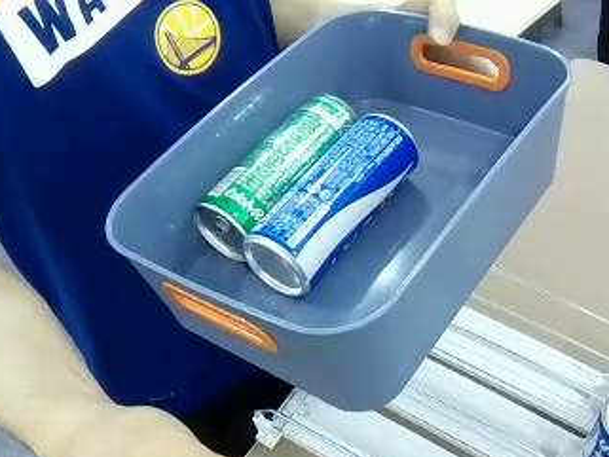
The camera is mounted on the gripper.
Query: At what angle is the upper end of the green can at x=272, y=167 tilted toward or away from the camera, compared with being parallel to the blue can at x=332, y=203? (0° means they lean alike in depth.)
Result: 0 degrees.
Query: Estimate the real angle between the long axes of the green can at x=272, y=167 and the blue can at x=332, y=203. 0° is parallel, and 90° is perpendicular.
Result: 2 degrees.
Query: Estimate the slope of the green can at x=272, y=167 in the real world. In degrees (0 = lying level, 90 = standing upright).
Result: 2 degrees.
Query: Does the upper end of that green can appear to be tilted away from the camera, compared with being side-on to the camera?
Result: Yes.
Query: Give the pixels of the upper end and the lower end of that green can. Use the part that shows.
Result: x=341, y=99 and x=205, y=238
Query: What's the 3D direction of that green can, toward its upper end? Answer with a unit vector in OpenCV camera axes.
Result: [0.58, -0.67, 0.45]
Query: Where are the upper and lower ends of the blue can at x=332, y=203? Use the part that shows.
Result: x=400, y=124 and x=267, y=283
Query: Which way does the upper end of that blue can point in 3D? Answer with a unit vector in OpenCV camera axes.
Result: [0.56, -0.69, 0.45]
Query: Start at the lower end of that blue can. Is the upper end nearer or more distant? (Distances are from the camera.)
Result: More distant.
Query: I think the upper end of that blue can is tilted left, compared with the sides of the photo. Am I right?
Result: No.
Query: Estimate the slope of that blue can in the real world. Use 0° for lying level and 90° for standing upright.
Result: 3 degrees.
